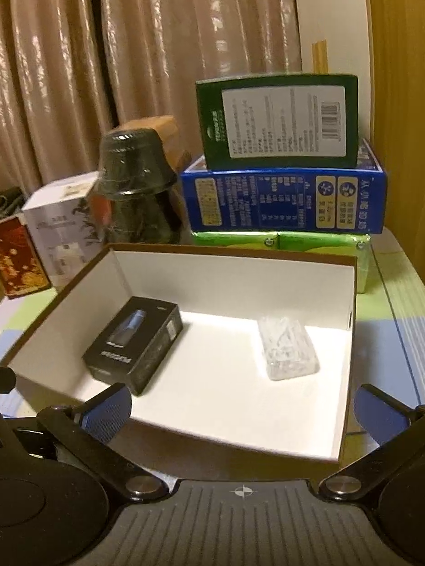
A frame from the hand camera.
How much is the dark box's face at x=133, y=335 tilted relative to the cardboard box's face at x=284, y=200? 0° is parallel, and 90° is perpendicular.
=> 89 degrees
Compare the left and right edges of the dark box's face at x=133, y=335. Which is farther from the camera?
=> Left
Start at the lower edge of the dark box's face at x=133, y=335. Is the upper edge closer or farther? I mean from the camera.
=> Farther
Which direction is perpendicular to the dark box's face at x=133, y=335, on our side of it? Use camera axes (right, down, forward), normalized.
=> x=-0.13, y=-0.79, z=-0.60
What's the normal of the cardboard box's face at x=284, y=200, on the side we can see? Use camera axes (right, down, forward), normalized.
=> x=-0.27, y=0.60, z=-0.76
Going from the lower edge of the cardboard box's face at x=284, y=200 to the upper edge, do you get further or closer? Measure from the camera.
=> Closer
